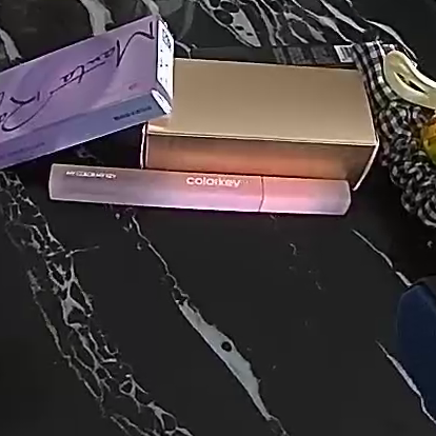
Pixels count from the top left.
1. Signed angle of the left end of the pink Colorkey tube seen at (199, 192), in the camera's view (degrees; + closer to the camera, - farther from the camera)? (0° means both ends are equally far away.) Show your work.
Ends: left (48, 181); right (350, 199)
Axis, right to left (right, down, forward): x=-0.99, y=-0.06, z=-0.12
Result: 5
